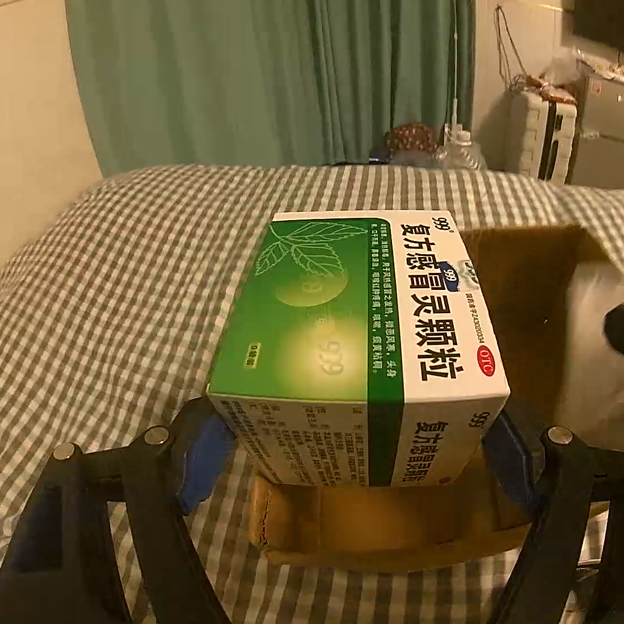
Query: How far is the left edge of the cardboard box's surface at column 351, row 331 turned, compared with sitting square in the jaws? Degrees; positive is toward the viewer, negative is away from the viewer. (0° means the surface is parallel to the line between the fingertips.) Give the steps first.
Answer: Normal (right, down, forward): x=-0.12, y=-0.67, z=-0.73
Line between the fingertips: x=0.99, y=0.01, z=-0.12
Result: -3
